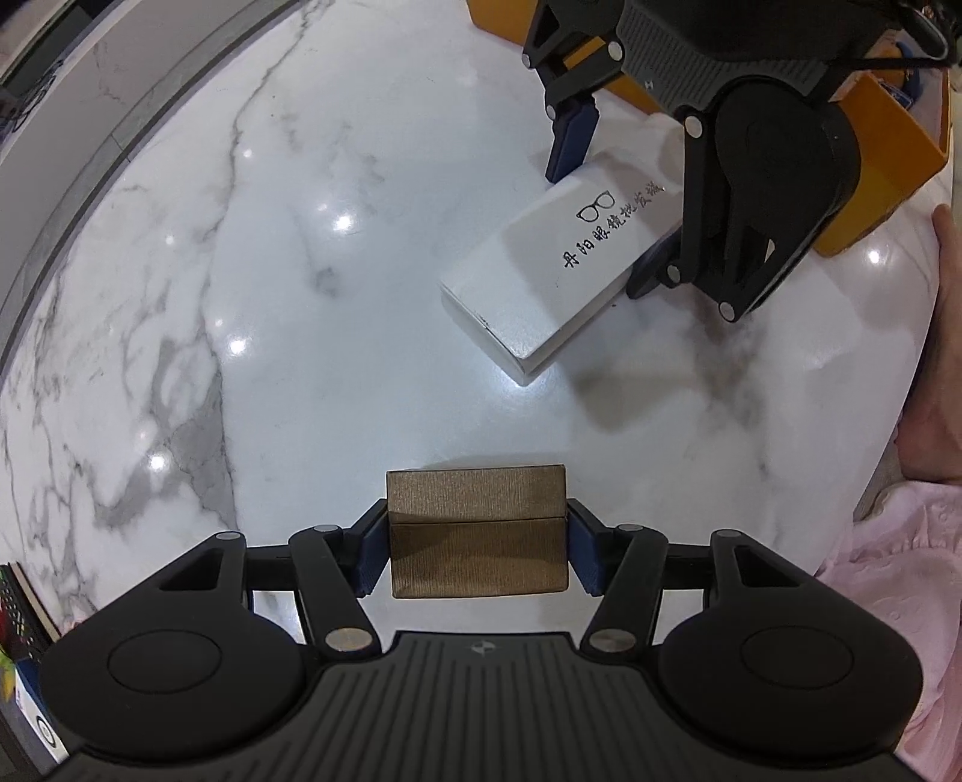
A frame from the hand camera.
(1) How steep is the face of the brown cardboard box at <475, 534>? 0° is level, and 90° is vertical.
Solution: 2°
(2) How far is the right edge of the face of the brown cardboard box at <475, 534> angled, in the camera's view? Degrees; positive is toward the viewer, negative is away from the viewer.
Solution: 4
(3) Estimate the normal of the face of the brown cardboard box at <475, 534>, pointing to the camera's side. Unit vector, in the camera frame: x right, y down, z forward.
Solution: [-0.06, -0.14, -0.99]
